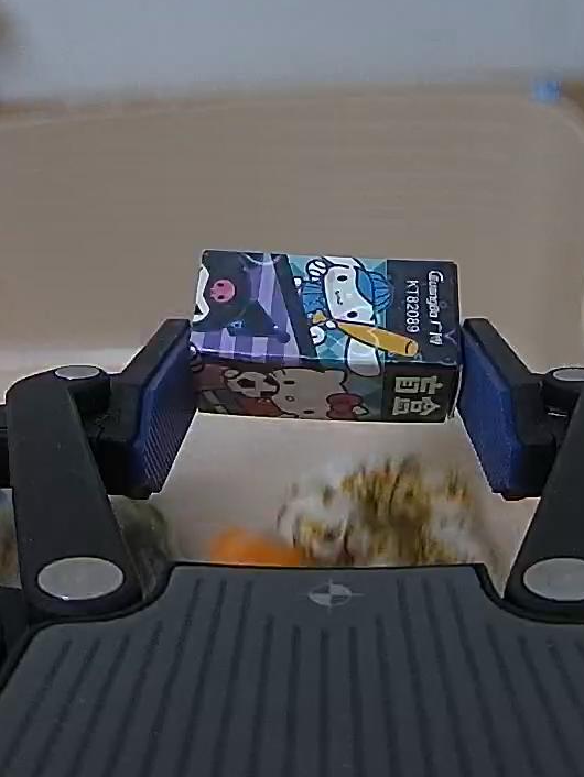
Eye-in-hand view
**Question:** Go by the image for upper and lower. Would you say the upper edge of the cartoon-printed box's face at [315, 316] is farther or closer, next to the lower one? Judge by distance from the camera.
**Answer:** Farther.

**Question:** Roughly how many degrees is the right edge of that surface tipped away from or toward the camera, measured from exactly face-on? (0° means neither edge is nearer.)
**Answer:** 0 degrees.

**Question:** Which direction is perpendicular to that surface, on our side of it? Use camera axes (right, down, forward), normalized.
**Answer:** [-0.03, -0.46, -0.89]

